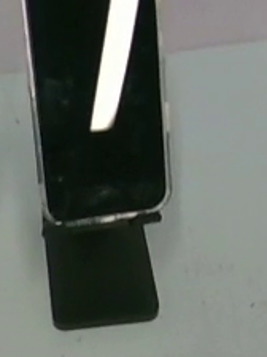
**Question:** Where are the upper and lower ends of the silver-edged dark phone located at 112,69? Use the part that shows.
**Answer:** 125,0 and 100,133

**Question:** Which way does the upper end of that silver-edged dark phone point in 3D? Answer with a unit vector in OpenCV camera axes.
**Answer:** [0.15, -0.99, 0.04]

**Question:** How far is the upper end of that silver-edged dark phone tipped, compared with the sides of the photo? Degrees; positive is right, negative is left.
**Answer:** 11

